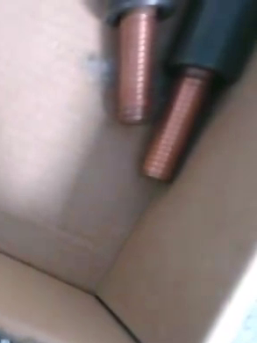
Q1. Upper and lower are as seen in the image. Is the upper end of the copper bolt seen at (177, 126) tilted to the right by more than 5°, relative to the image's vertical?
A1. Yes.

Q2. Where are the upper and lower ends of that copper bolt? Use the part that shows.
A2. (202, 69) and (153, 178)

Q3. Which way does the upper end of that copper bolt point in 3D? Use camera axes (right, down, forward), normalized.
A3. [0.37, -0.93, -0.01]

